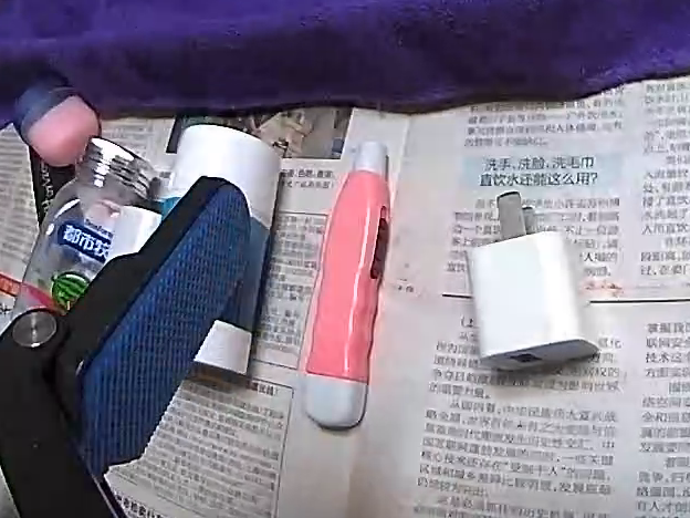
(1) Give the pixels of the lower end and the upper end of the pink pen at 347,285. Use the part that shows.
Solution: 325,428 and 374,141
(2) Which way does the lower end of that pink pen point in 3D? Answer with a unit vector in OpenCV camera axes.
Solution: [-0.19, 0.96, -0.20]
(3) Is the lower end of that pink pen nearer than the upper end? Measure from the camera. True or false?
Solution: True
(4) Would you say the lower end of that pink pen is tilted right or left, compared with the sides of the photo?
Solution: Left
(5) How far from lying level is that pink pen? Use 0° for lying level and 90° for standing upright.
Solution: 0 degrees
